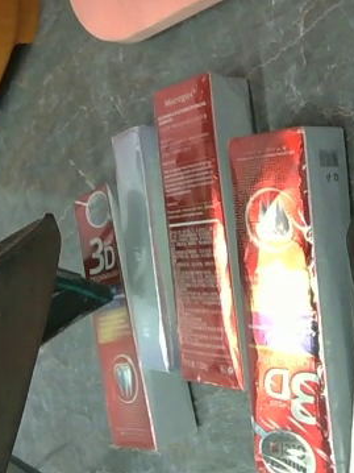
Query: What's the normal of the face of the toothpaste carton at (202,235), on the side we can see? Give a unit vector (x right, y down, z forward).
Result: [-0.75, 0.09, -0.66]
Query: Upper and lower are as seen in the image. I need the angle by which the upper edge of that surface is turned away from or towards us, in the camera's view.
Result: 7 degrees towards us
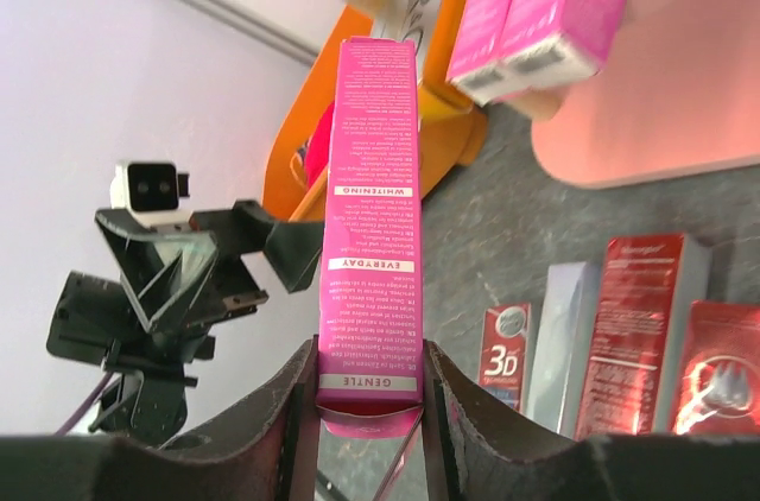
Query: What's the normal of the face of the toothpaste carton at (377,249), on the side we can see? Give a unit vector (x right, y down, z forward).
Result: [0.12, -0.48, -0.87]
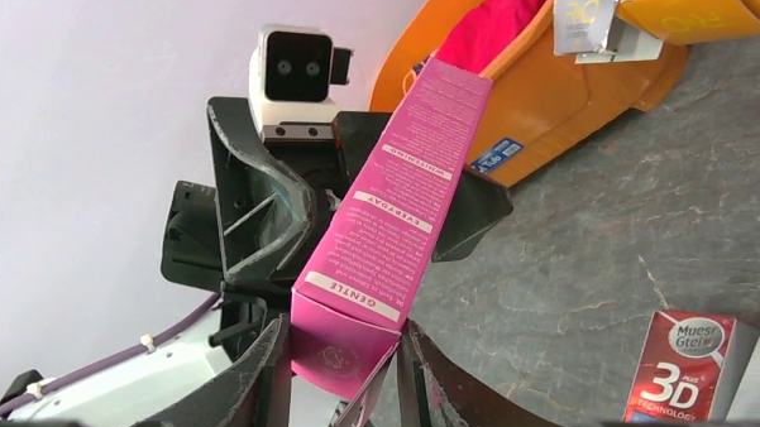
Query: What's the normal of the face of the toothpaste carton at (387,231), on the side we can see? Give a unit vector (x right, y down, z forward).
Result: [0.18, -0.66, -0.73]
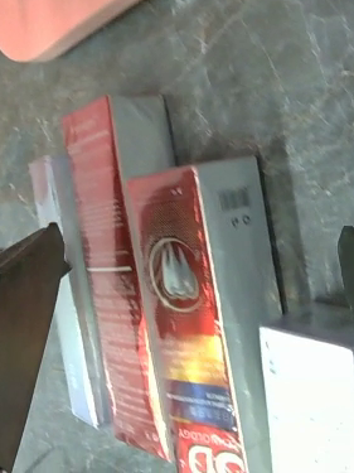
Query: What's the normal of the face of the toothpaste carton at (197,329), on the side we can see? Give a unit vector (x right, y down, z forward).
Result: [-0.75, 0.20, -0.64]
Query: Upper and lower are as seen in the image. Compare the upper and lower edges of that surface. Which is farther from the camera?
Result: the lower edge
